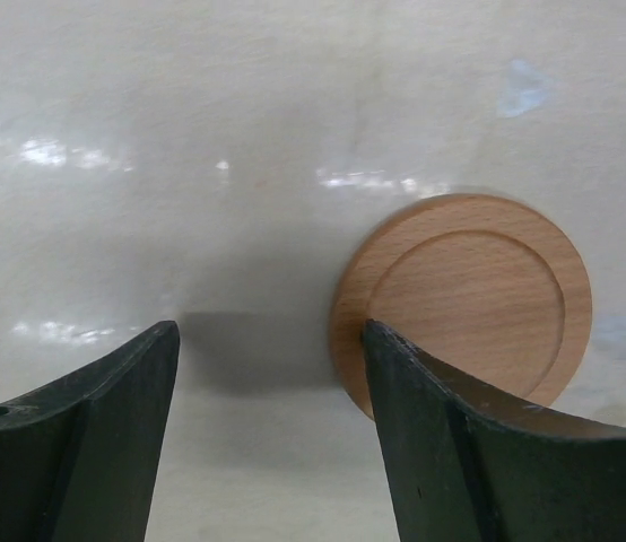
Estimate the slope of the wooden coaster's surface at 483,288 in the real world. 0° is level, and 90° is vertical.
1°.
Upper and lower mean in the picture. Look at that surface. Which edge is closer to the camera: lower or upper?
The upper edge.
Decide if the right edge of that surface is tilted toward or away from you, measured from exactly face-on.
Away from me.
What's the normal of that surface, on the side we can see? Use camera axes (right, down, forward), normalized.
[0.09, 0.19, -0.98]
